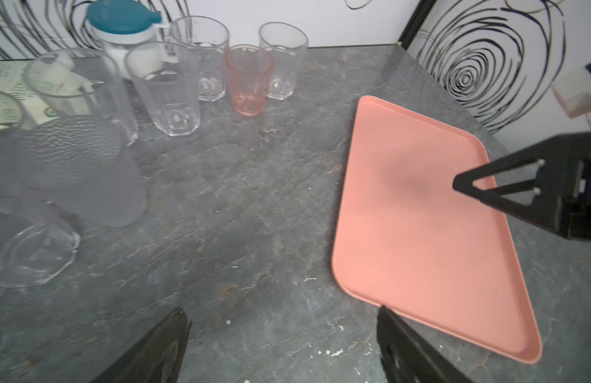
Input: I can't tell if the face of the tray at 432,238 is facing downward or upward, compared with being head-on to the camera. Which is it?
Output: Up.
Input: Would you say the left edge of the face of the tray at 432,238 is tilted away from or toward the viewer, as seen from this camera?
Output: Toward.
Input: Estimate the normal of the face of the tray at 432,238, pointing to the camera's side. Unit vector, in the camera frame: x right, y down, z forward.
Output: x=0.23, y=-0.52, z=-0.82
